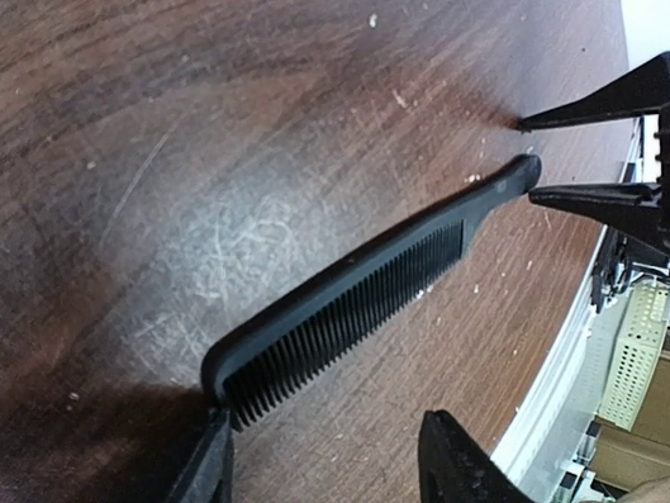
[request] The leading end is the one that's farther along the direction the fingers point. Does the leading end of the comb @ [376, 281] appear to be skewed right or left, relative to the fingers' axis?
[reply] Right.
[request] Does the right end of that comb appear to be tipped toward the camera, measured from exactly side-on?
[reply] Nope.
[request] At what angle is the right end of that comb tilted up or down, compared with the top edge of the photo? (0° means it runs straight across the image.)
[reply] Up by 36 deg.
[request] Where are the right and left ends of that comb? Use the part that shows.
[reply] [535, 155] and [208, 396]
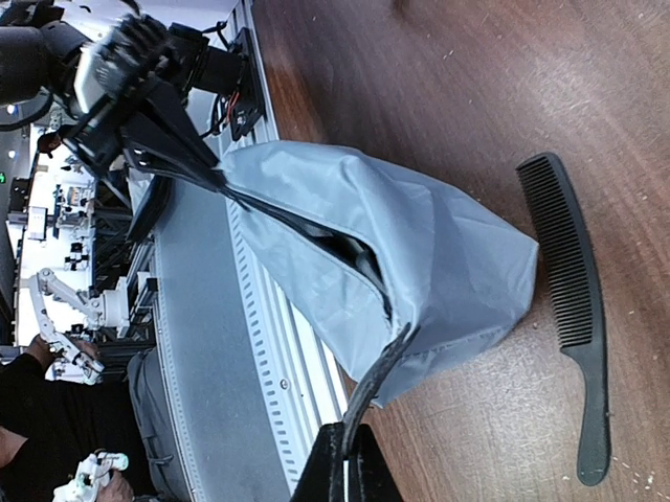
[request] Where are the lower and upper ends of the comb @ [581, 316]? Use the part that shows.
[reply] [598, 485] and [534, 155]
